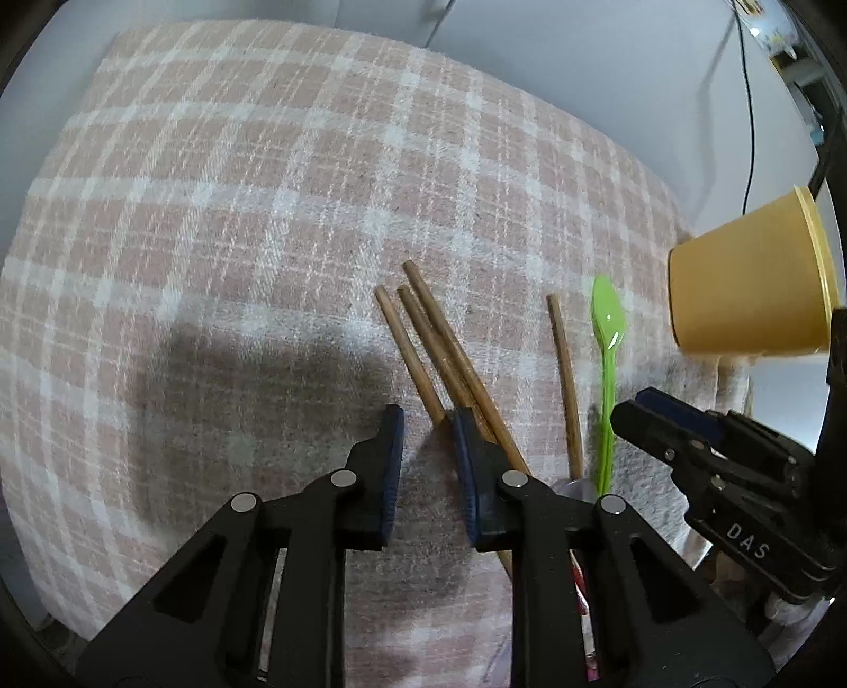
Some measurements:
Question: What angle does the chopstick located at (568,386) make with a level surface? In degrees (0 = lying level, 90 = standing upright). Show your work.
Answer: Ends: lower (577,479); upper (550,293)
Axis, upper to lower (right, down, forward): [0.17, 0.98, -0.06]
Up: [0.32, -0.07, -0.95]
Result: 2 deg

